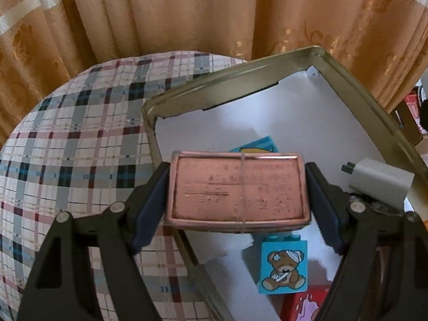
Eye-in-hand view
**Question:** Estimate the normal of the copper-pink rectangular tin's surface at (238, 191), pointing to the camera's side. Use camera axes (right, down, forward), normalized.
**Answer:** x=-0.06, y=-0.37, z=-0.93

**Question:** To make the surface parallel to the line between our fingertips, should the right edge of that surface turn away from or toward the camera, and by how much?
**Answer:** turn it toward the camera by 2 deg

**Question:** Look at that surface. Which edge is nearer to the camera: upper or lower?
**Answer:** lower

